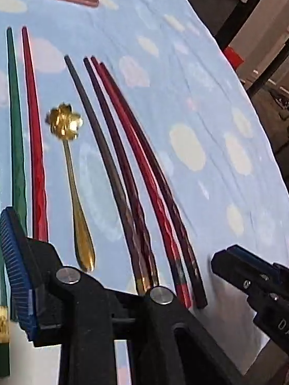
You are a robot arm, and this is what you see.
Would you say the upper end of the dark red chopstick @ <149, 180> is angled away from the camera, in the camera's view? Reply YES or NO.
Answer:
YES
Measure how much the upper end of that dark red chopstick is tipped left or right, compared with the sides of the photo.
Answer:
Left by 20°
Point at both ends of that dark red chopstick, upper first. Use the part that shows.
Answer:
<93, 56> and <185, 309>
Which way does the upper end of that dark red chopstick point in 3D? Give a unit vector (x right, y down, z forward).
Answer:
(-0.35, -0.91, 0.23)
